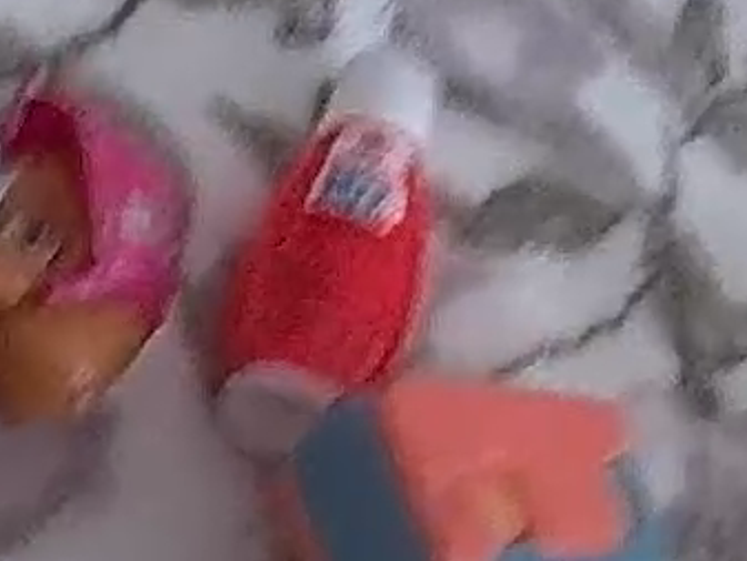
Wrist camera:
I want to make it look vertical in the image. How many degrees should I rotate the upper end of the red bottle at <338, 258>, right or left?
Turn it left by 22 degrees
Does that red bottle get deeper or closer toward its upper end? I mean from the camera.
Deeper
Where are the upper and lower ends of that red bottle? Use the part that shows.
<416, 58> and <251, 456>
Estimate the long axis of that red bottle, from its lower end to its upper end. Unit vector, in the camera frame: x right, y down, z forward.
x=0.31, y=-0.74, z=0.59
